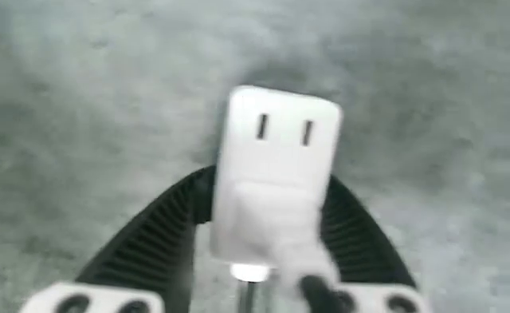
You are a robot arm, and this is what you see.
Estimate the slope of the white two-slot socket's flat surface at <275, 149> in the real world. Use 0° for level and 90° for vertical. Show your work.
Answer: Normal (right, down, forward): (0.03, 0.25, -0.97)
Up: (-0.07, 0.44, -0.90)
Result: 13 deg
